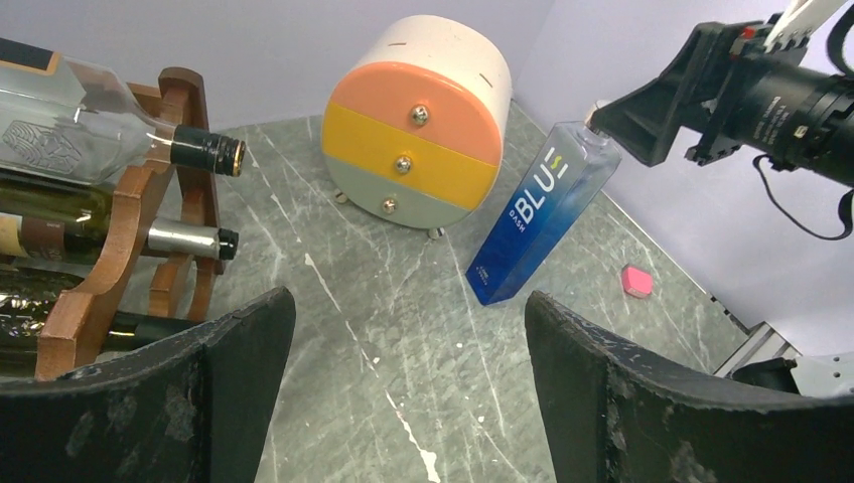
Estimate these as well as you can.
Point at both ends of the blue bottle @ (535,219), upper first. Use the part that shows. (595,129) and (479,302)
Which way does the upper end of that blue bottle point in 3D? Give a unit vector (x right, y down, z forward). [0.26, -0.62, -0.73]
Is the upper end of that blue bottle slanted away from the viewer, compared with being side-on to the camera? Nope
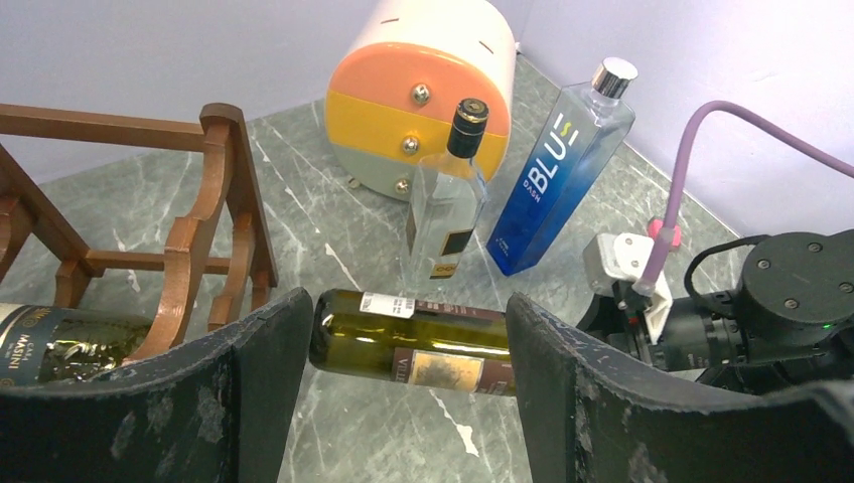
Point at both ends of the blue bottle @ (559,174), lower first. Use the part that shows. (503,273) and (624,60)
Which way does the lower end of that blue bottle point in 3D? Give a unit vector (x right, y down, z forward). [-0.16, 0.58, 0.80]
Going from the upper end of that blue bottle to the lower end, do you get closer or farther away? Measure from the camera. Farther away
